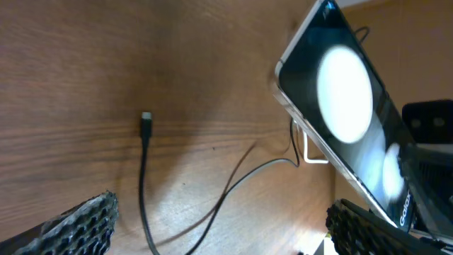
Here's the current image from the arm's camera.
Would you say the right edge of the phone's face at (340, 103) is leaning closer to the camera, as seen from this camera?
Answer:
No
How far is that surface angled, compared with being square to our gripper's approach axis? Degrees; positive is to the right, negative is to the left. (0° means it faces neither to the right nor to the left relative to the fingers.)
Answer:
36
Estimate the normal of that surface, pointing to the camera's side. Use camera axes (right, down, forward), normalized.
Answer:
[0.53, -0.05, -0.85]
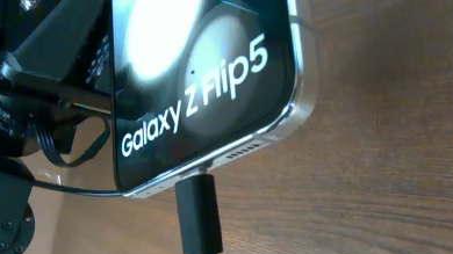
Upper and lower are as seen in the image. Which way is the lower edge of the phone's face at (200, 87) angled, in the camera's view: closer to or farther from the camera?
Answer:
Closer
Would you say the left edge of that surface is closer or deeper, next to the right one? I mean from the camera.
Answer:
Deeper
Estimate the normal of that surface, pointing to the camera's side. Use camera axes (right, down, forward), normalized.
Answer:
[-0.71, -0.17, -0.68]
